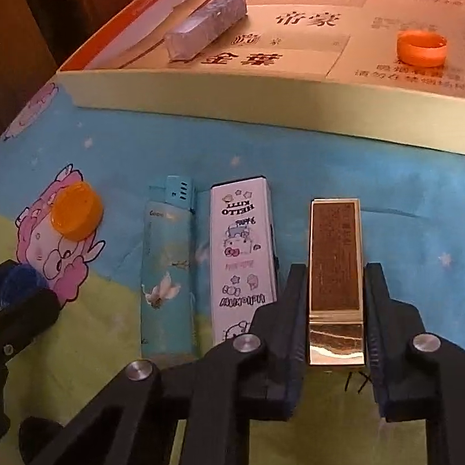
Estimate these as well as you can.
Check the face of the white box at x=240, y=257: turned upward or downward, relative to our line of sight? up
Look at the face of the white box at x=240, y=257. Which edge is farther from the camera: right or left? left
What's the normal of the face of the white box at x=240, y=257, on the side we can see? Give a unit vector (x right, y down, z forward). x=-0.33, y=-0.47, z=-0.82
